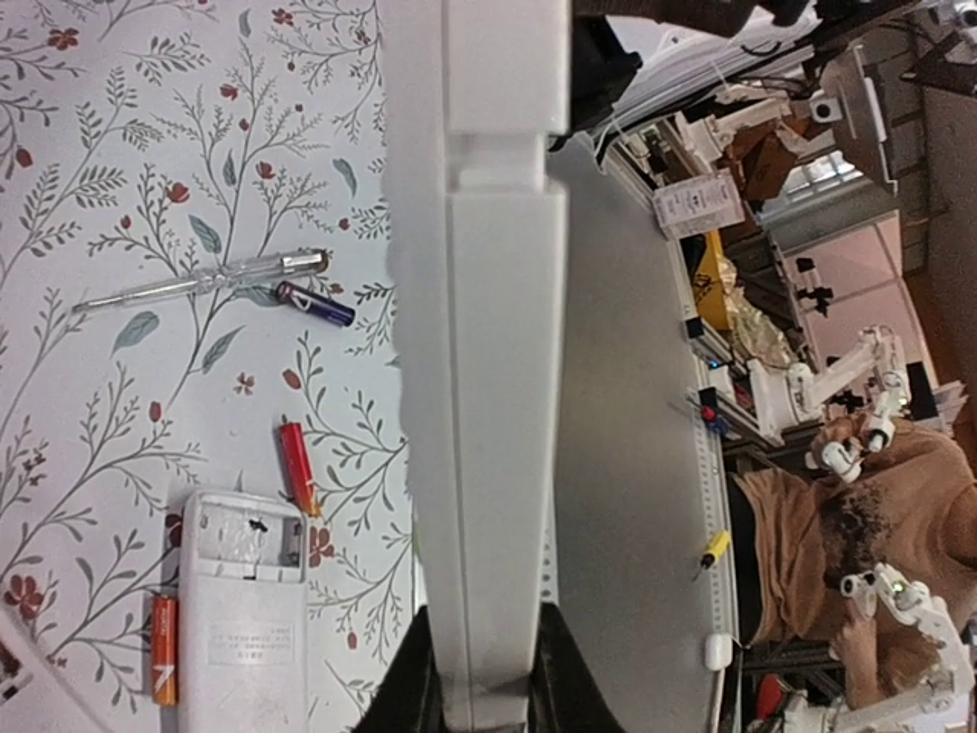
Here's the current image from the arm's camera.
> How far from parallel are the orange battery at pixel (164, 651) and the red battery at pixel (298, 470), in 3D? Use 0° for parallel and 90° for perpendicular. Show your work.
Ends: upper (164, 597); lower (165, 705)
Axis, lower to upper (right, down, forward): (-0.03, -0.92, 0.39)
Other ends: upper (288, 421); lower (310, 518)
Other axis, lower to upper: (-0.25, -0.95, 0.16)
Result: 18 degrees
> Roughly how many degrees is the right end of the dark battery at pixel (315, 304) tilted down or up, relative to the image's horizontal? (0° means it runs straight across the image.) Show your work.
Ends: right (353, 320); left (276, 288)
Result: Down by 23 degrees
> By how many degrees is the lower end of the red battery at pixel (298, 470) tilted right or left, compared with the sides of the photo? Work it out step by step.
Ends: lower (310, 518); upper (288, 421)
Result: Right by 13 degrees
